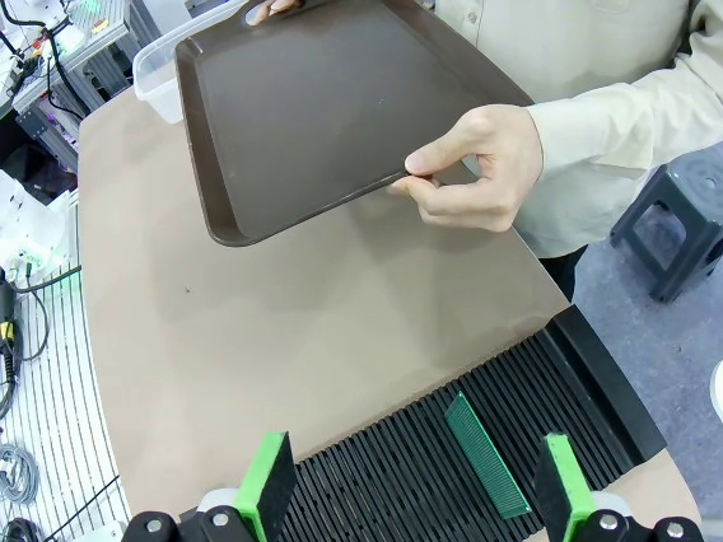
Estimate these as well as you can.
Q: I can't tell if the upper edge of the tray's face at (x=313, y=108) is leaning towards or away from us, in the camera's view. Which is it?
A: away from us
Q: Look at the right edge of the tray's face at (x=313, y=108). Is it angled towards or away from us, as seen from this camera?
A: towards us
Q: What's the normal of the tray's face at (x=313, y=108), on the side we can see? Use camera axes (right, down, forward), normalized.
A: [-0.16, -0.45, -0.88]
